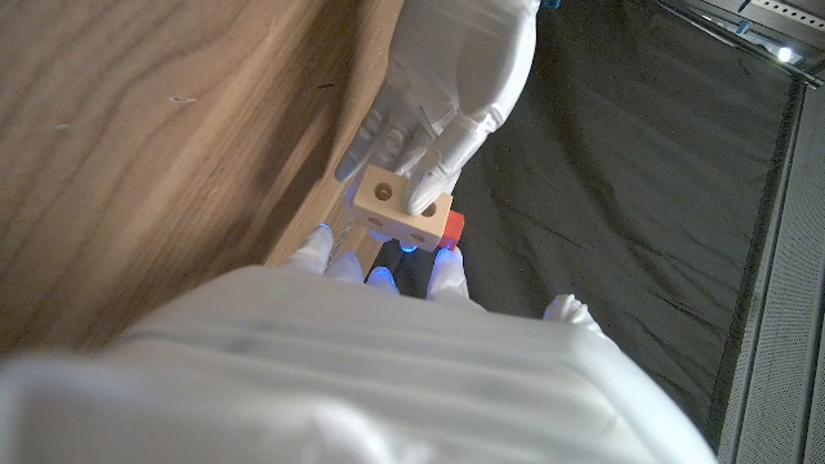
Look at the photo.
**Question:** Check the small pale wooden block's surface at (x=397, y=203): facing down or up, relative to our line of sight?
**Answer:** Up.

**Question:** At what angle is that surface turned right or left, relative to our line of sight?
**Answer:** Right by 4 deg.

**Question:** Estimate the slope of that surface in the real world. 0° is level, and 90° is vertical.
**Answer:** 86 deg.

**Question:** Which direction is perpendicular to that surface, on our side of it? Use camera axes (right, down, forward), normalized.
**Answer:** (0.10, -0.33, -0.94)

